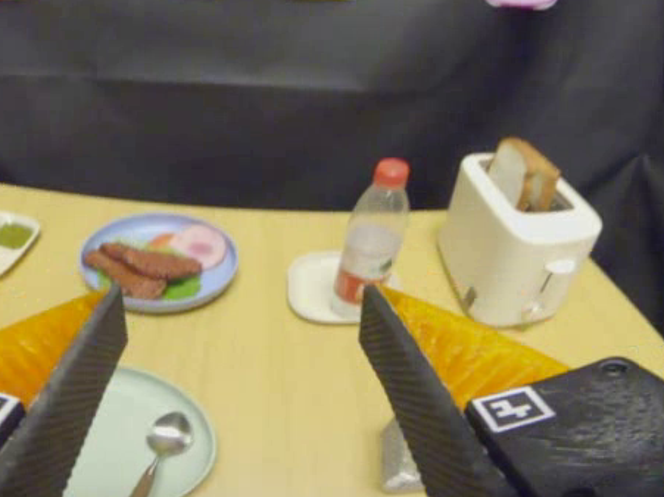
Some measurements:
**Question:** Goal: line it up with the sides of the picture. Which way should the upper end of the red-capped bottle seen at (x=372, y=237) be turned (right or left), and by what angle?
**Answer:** turn it 20 degrees left

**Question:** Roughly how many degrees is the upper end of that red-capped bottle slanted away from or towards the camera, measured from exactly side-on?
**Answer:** 32 degrees towards

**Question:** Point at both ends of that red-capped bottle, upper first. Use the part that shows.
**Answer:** (x=398, y=158) and (x=341, y=314)

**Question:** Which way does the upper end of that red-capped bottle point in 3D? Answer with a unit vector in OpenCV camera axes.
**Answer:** x=0.21, y=-0.80, z=-0.56

